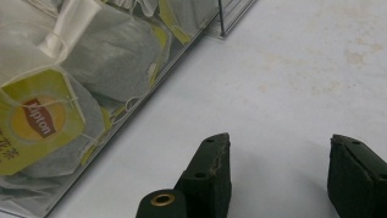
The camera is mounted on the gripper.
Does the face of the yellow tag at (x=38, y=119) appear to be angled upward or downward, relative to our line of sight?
down
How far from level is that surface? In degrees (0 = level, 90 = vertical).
88 degrees
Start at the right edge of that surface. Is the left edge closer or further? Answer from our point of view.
closer
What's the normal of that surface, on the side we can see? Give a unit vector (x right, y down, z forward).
(0.79, 0.33, -0.51)
